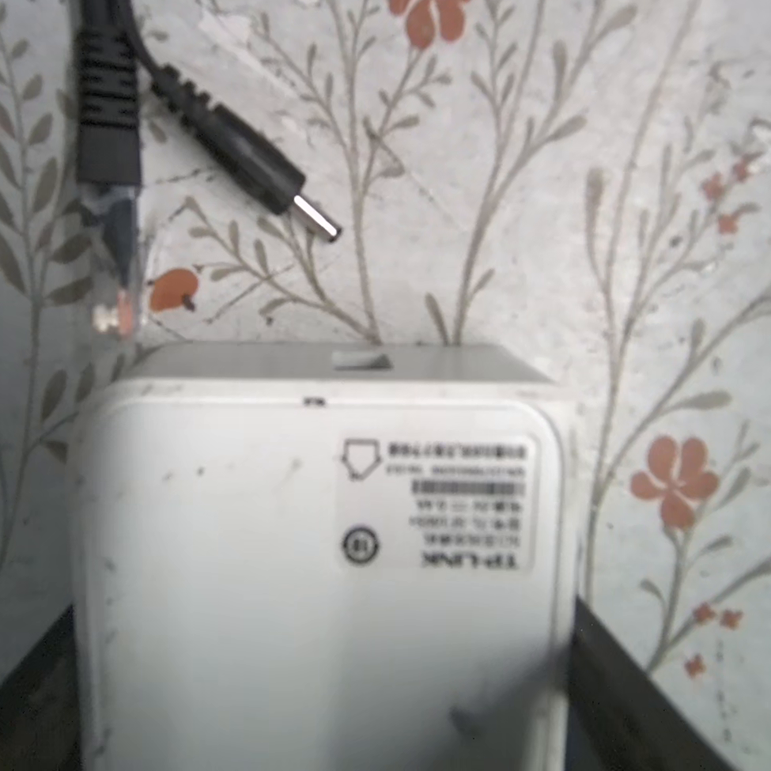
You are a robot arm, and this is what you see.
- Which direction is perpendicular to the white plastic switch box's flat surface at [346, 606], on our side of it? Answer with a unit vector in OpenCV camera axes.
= (0.12, 0.29, -0.95)
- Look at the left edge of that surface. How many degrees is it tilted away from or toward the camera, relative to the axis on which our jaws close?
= Away from the camera by 1°
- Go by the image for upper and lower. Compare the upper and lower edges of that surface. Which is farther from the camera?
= The lower edge
